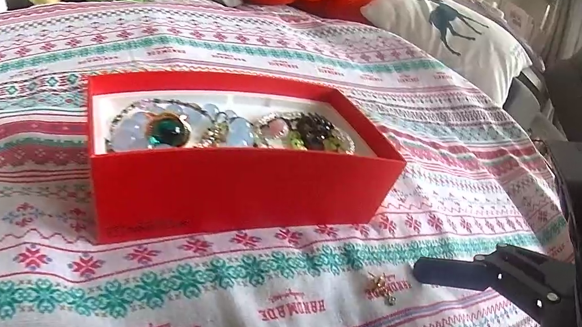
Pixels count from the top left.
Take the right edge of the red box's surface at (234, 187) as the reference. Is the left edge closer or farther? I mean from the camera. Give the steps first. Normal (right, down, forward): (0.39, 0.62, -0.68)
Result: Closer
